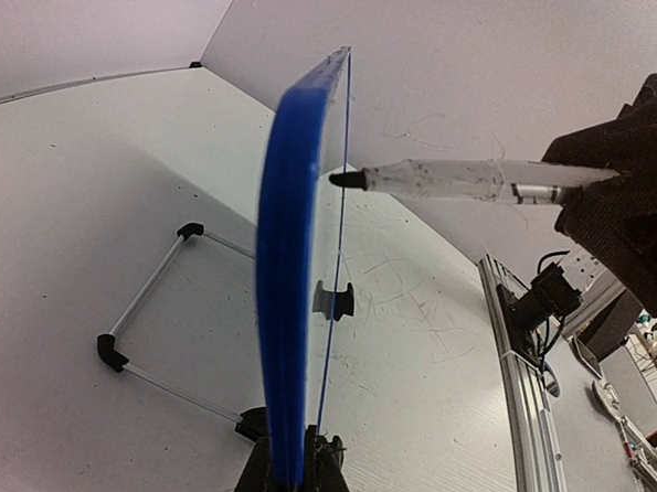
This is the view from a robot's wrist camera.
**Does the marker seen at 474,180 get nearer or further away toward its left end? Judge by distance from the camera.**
Nearer.

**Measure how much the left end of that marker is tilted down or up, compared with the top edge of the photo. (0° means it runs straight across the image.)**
1° up.

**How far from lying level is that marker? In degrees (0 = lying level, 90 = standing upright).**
30°.

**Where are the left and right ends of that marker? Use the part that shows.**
329,182 and 618,186

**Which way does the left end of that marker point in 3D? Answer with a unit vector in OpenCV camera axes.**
x=-0.98, y=0.06, z=-0.16

